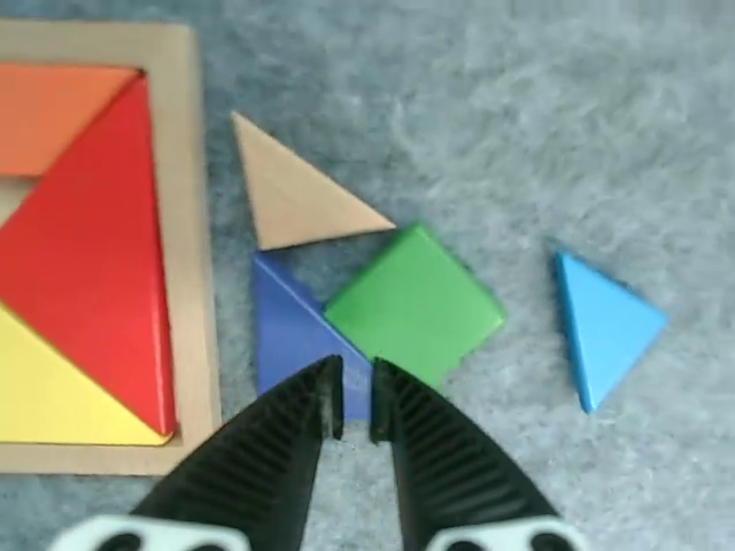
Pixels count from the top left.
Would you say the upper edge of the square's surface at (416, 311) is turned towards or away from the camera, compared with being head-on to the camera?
towards
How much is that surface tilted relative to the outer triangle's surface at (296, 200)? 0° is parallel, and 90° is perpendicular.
4°
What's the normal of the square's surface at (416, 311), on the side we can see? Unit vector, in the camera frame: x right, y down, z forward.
[-0.04, 0.28, -0.96]
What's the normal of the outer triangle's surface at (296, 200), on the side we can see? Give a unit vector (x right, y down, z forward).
[-0.01, 0.23, -0.97]
